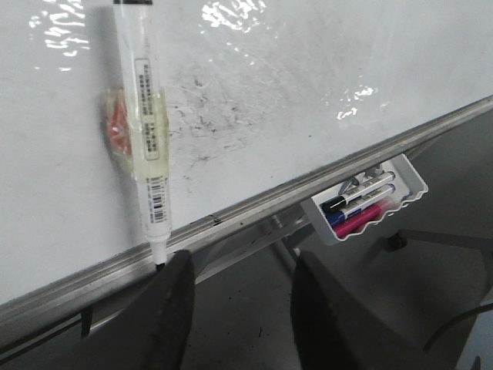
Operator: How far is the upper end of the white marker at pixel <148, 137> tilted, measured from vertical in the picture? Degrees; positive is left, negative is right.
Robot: 6
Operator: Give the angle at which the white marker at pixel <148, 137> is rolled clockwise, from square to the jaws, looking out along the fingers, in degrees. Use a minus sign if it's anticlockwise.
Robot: -3
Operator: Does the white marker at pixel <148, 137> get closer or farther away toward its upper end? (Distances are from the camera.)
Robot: Closer.
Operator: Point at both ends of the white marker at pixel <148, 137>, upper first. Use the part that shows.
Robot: <134, 0> and <160, 264>
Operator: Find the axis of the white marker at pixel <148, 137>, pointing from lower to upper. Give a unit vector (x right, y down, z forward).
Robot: x=0.00, y=-0.92, z=-0.39
